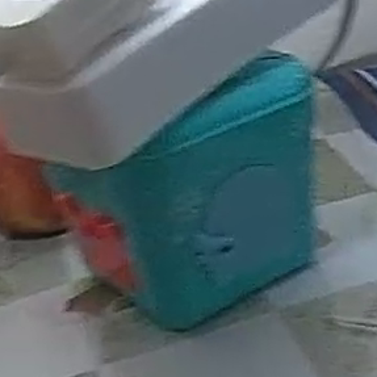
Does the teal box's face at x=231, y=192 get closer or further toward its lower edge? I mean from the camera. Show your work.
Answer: Normal (right, down, forward): x=0.58, y=0.38, z=-0.72
Result: further
